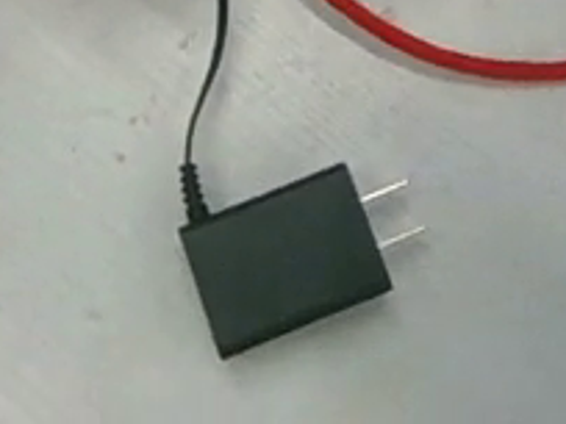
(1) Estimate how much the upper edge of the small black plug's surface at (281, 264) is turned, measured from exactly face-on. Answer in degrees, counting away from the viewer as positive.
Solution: 3
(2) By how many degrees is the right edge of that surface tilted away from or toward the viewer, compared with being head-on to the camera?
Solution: 1 deg away
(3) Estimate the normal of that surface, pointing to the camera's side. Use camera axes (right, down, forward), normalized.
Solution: x=0.02, y=-0.08, z=-1.00
